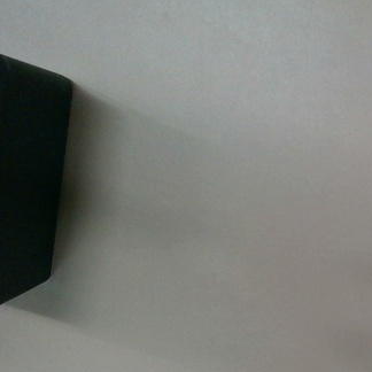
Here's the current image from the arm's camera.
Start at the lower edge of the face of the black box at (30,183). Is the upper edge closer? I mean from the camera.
Yes.

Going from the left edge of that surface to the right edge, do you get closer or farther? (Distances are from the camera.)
Farther.

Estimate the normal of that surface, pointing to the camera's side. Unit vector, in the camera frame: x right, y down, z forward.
[0.93, 0.23, -0.27]

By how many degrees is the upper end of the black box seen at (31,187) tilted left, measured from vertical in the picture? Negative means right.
-5

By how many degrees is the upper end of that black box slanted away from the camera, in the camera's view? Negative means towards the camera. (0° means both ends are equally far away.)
-13

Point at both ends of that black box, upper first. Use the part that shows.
(43,67) and (20,303)

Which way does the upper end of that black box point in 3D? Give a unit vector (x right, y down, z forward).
[0.20, -0.97, -0.17]

